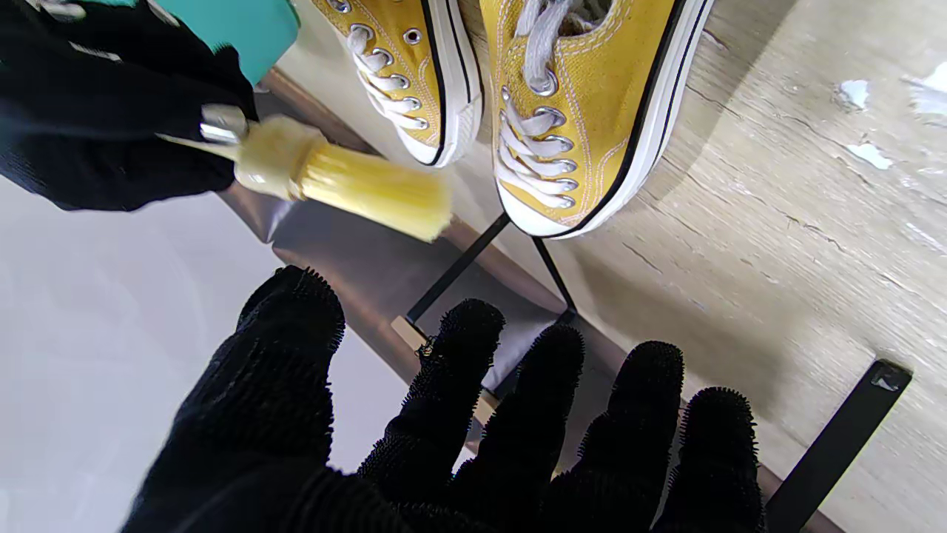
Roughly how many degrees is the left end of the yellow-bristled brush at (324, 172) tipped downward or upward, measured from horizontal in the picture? up by 20°
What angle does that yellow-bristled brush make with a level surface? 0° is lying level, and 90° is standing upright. 26°
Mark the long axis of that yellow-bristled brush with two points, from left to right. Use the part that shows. (164, 113) and (450, 218)
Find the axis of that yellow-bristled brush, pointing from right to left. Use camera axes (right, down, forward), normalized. x=-0.89, y=-0.30, z=-0.34
